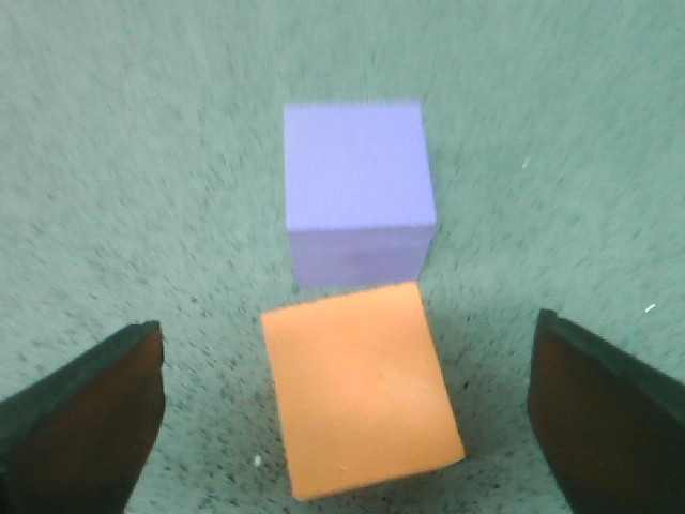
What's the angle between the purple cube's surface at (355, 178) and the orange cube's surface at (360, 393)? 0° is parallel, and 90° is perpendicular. 2°
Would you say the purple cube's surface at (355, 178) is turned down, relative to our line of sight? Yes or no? No
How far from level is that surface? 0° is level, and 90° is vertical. 2°
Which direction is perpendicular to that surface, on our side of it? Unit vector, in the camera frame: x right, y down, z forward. [-0.01, -0.40, -0.92]
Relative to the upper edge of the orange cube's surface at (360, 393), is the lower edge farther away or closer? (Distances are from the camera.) Closer
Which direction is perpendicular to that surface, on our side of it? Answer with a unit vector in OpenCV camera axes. [0.00, -0.43, -0.90]
